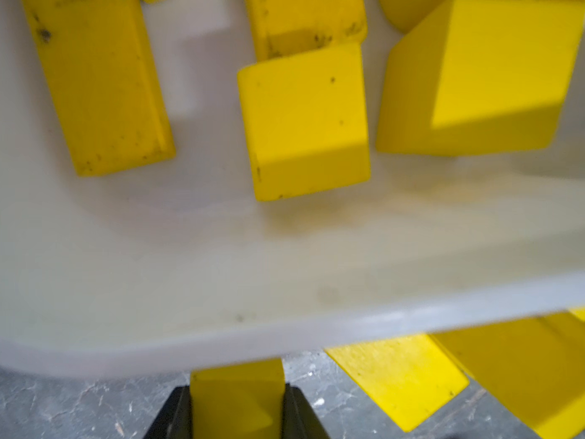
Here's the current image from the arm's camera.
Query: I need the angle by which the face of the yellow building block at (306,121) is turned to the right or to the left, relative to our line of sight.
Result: right by 10°
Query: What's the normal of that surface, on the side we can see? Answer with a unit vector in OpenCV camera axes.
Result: [0.14, 0.16, -0.98]
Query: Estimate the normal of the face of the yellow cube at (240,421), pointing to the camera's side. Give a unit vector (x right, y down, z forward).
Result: [0.17, 0.04, -0.99]
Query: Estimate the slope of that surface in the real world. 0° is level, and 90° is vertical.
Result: 7°
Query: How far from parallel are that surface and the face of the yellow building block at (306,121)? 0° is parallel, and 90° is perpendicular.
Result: 7°
